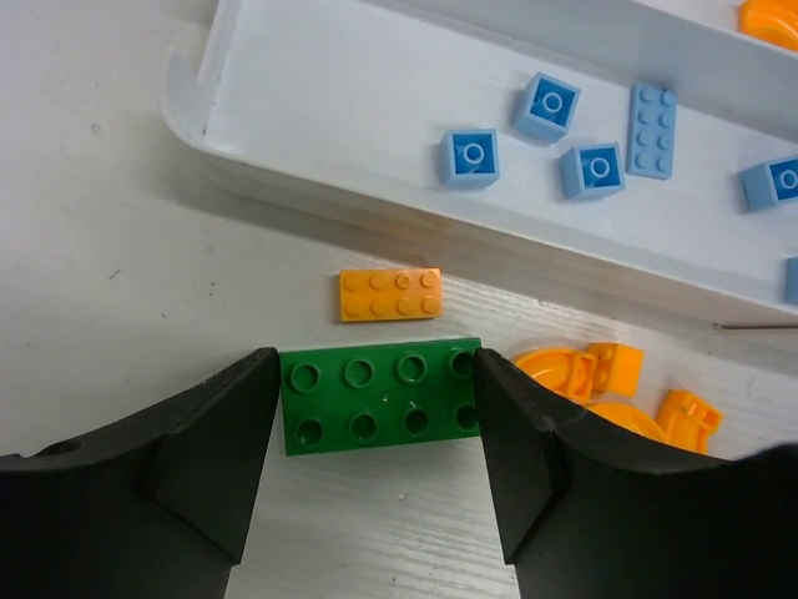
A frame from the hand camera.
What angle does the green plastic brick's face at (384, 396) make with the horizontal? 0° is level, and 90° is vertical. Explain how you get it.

Normal (right, down, forward): [0.09, -0.01, -1.00]
Up: [0.13, -0.04, -0.99]
Result: 3 degrees

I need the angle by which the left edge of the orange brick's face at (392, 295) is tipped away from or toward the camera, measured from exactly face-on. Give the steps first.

Normal (right, down, forward): [0.15, -0.07, -0.99]
Result: 8 degrees toward

